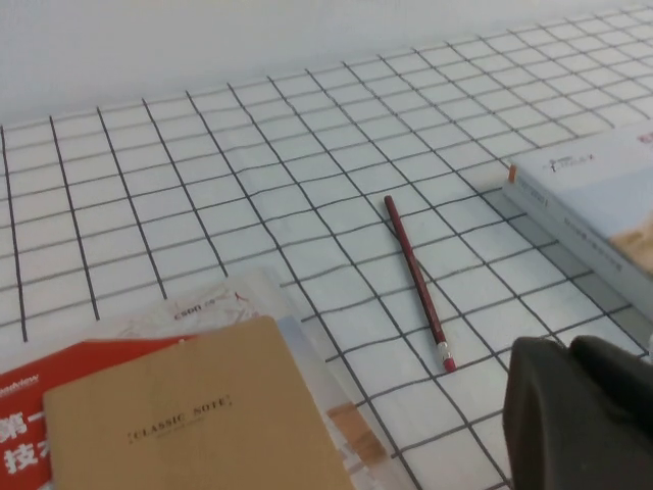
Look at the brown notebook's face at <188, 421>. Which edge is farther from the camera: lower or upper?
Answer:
upper
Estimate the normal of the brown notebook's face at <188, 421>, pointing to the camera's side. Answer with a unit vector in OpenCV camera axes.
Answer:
(-0.05, -0.74, -0.68)
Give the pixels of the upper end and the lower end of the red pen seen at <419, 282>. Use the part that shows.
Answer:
<387, 195> and <452, 371>
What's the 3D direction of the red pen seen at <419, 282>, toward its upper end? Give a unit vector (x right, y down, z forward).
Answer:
(-0.15, -0.66, 0.74)
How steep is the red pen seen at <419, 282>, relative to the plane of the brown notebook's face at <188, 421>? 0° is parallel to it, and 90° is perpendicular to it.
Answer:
1°
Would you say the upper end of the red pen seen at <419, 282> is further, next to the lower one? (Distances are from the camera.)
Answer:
yes
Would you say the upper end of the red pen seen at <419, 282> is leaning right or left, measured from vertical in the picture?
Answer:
left
